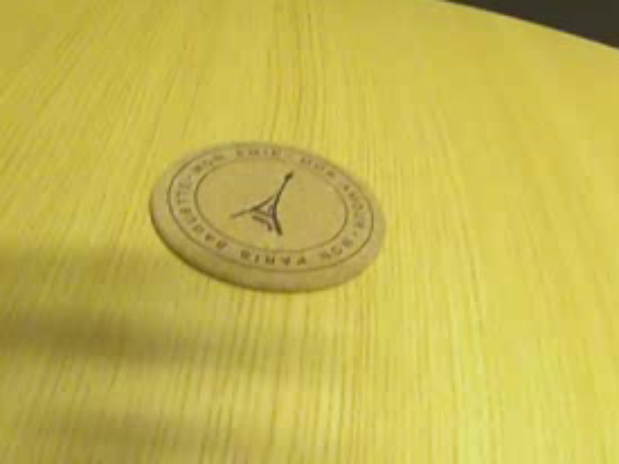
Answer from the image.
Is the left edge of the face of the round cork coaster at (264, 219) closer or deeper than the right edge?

Closer

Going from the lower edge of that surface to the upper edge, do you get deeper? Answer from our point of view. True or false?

True

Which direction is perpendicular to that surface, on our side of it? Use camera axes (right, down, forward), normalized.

(0.15, -0.75, -0.65)

